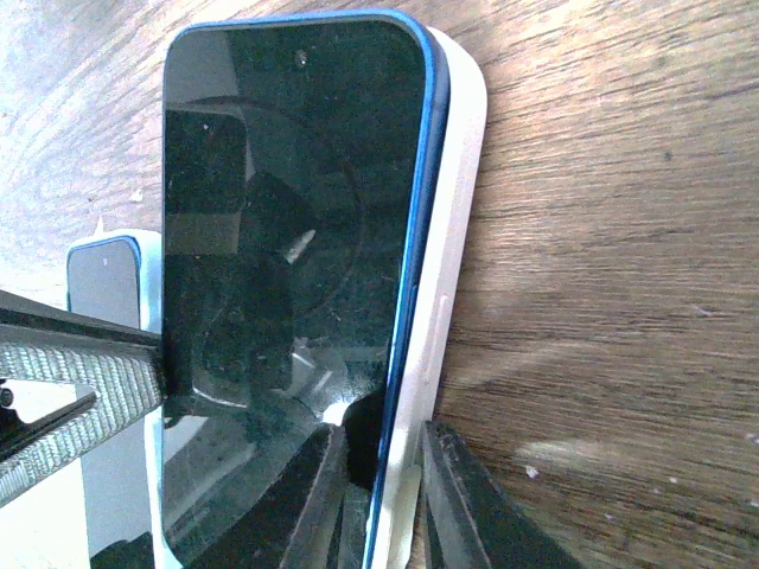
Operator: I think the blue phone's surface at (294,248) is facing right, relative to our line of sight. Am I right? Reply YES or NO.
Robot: NO
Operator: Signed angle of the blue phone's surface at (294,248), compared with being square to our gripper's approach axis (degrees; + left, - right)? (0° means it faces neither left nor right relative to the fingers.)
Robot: 33
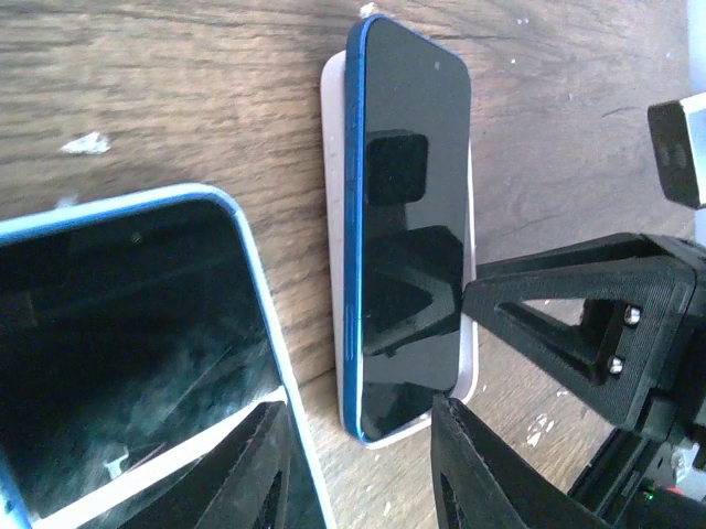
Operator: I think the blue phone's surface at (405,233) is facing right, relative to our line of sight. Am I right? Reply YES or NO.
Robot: YES
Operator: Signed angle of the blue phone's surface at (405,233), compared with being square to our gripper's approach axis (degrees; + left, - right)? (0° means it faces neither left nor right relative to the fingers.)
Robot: -44
